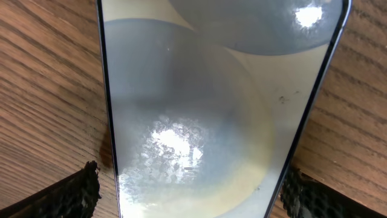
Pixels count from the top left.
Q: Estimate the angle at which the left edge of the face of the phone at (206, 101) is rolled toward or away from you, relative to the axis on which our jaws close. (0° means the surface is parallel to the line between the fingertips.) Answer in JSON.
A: {"direction": "away", "degrees": 4}
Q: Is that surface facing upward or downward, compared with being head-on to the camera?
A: Down
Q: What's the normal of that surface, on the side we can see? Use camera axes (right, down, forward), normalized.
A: [-0.07, 0.42, -0.90]
